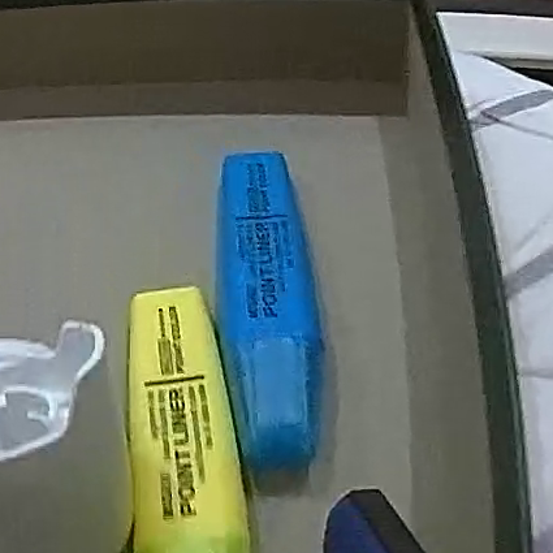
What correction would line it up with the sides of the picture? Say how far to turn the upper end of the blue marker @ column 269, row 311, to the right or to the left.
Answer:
Turn it 4° right.
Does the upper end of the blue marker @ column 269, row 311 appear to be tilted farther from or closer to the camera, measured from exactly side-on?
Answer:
Farther.
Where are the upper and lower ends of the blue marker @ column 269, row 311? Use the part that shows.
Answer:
column 255, row 152 and column 277, row 470
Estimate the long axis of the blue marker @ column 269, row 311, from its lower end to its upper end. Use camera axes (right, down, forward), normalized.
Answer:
[-0.07, -0.75, 0.66]
